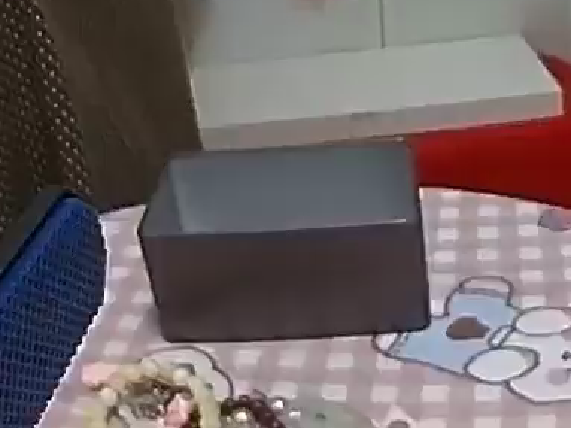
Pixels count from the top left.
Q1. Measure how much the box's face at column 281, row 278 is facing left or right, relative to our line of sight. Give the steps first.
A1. Normal (right, down, forward): [-0.08, 0.49, -0.87]
Result: Left by 6°.

